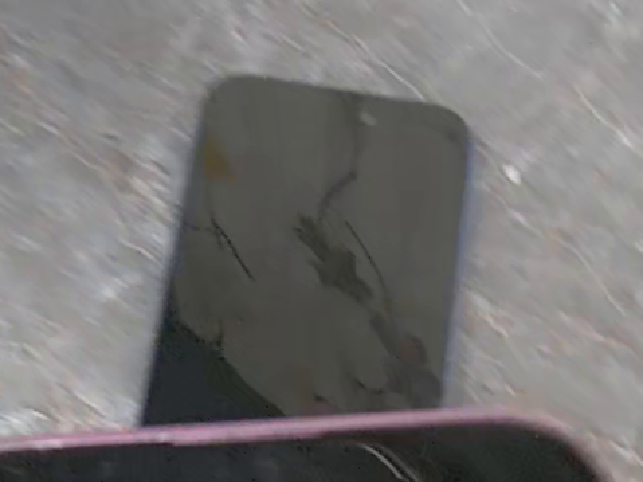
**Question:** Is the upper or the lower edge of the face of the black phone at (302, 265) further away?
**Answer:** upper

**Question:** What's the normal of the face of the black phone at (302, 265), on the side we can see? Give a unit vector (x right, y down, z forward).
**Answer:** (0.07, -0.61, -0.79)

